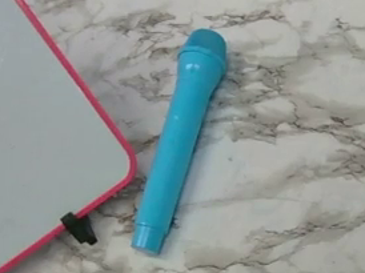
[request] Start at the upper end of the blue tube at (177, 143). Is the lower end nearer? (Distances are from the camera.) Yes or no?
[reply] Yes
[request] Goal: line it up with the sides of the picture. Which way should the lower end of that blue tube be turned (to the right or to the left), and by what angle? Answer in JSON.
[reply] {"turn": "right", "degrees": 18}
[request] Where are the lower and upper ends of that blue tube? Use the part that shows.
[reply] (142, 250) and (214, 31)
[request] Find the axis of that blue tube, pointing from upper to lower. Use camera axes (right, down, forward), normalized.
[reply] [-0.30, 0.87, -0.39]
